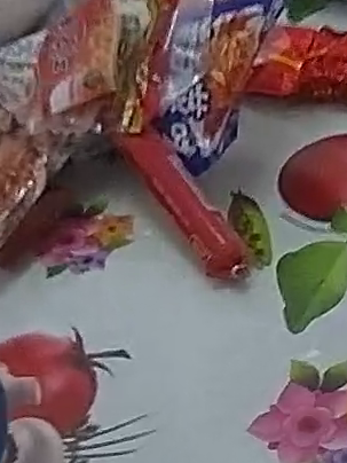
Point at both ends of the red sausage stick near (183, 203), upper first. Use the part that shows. (126, 128) and (240, 278)
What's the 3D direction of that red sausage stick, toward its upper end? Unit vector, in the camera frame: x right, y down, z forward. [-0.49, -0.67, 0.56]
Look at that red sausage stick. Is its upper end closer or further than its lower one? further
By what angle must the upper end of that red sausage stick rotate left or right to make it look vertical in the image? turn it 37 degrees right
